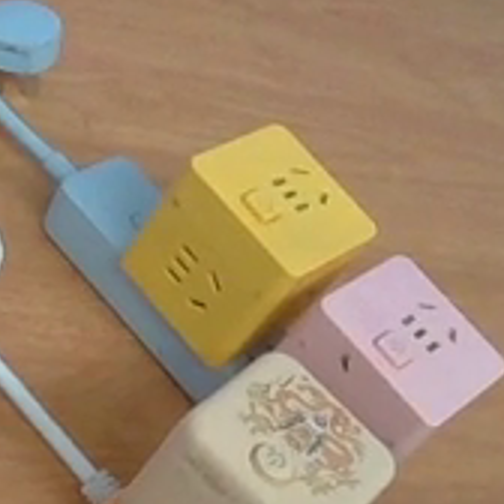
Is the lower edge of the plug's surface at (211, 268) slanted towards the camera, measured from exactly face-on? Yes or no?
no
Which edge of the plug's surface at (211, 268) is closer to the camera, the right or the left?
the right edge
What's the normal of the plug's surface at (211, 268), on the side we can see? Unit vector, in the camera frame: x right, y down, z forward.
[-0.57, 0.28, -0.77]
